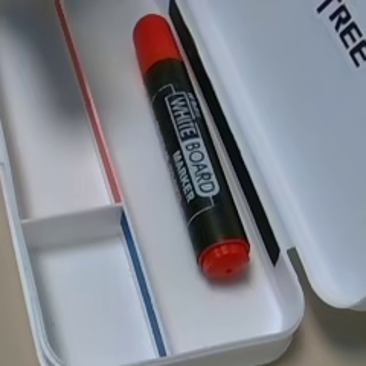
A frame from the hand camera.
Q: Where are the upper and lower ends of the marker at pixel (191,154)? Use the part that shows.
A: (142,18) and (236,277)
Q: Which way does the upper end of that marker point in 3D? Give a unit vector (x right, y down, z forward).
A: x=-0.27, y=-0.74, z=0.62
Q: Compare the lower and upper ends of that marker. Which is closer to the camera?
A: The lower end.
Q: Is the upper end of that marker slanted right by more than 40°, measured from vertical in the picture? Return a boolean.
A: False
